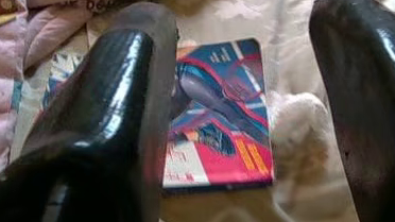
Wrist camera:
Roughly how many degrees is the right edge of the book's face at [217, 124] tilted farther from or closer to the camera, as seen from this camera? closer to the camera by 7 degrees
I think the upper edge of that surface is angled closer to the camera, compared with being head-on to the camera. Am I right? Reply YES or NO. NO
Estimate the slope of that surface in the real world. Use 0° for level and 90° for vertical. 2 degrees
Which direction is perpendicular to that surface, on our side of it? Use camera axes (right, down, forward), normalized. (-0.14, -0.53, -0.84)
